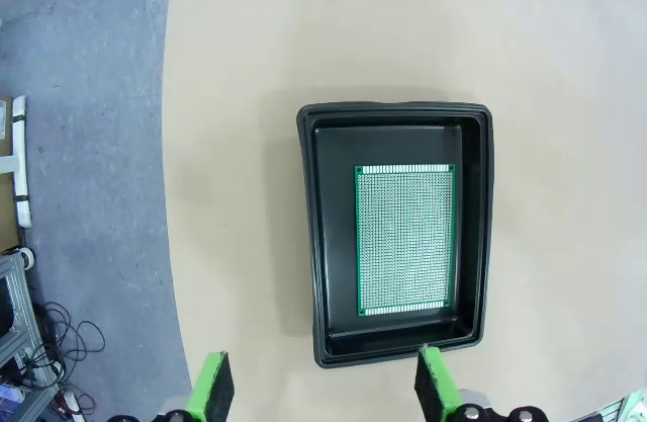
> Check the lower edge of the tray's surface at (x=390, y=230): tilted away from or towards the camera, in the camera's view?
Away
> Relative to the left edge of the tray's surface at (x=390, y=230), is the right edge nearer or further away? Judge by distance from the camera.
Further away
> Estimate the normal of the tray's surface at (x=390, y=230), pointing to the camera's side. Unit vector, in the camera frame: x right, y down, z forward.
x=0.10, y=0.17, z=-0.98
